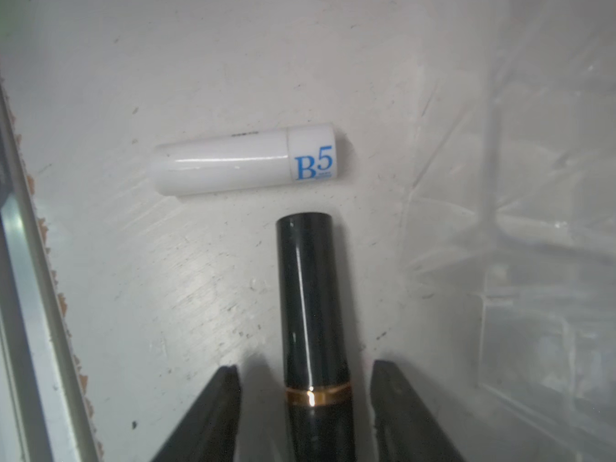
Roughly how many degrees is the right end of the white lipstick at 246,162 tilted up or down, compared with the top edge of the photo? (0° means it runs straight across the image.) 8° up
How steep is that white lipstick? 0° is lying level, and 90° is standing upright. 2°
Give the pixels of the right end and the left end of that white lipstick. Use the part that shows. 337,149 and 150,175
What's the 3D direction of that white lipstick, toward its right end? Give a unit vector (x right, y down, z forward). [0.99, -0.11, -0.05]
